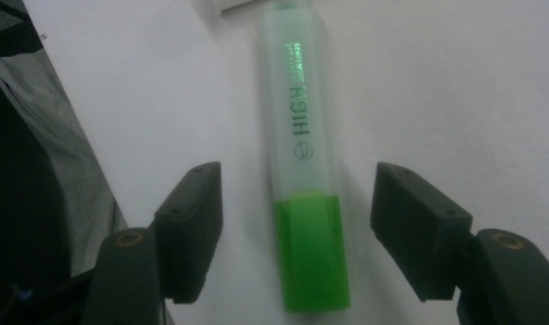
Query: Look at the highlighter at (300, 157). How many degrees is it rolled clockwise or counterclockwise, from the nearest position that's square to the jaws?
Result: CCW by 6 deg
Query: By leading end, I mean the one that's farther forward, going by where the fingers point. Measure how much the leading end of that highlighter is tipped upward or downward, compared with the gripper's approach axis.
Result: Up by 63 deg
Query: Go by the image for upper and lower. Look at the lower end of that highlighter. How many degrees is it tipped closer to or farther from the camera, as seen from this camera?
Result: Closer by 12 deg
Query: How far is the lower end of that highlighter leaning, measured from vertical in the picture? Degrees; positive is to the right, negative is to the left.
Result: 6
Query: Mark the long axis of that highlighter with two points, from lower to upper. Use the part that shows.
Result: (317, 313) and (282, 0)
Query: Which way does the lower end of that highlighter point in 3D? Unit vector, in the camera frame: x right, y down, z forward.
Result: [0.10, 0.98, -0.15]
